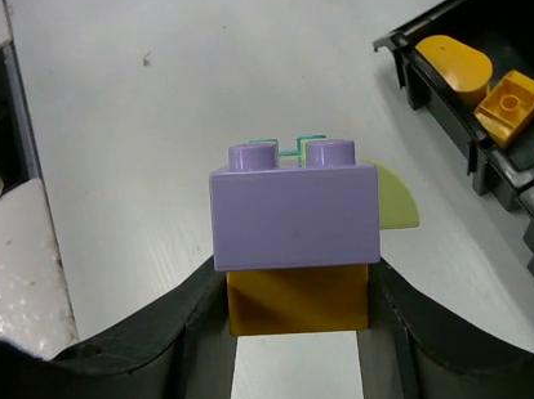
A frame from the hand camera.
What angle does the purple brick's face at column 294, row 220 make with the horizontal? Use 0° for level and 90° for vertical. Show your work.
Normal (right, down, forward): [-0.08, 0.15, -0.99]
Up: [-0.32, -0.36, -0.88]
Result: 33°
